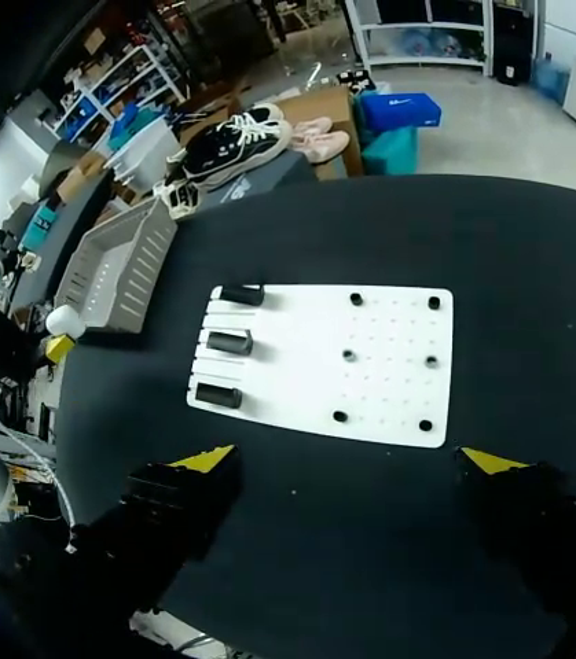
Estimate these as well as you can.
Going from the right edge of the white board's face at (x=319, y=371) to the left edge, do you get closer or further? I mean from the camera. Further
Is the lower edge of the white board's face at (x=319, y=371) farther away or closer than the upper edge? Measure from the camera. Closer
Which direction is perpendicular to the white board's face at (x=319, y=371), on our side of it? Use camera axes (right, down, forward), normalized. (-0.40, -0.33, -0.86)
